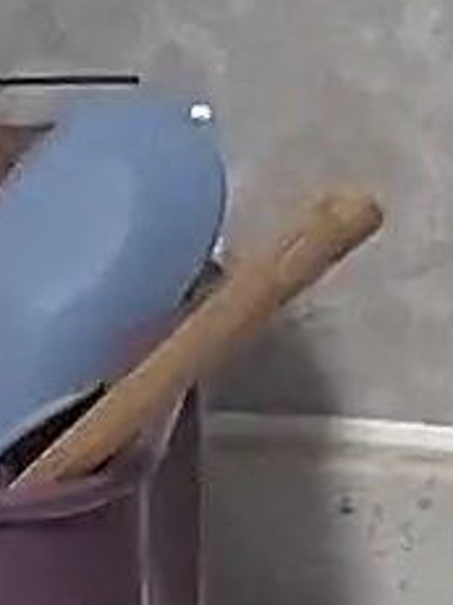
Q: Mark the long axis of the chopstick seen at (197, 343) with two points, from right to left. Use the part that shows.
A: (370, 194) and (27, 500)
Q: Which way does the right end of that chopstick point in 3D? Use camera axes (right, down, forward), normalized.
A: [0.49, -0.49, -0.72]
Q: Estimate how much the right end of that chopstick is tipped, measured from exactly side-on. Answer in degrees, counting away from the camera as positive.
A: -50
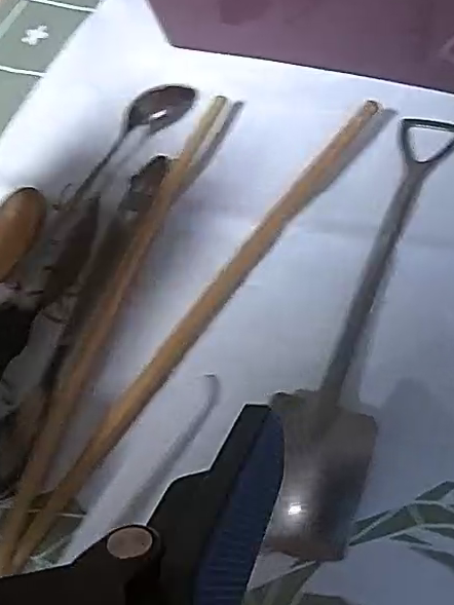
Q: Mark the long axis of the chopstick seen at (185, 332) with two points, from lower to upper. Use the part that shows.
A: (11, 570) and (379, 105)
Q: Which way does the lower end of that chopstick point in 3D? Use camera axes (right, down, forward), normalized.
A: [-0.63, 0.76, -0.17]
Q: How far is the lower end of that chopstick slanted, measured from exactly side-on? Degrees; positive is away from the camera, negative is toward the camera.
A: -7
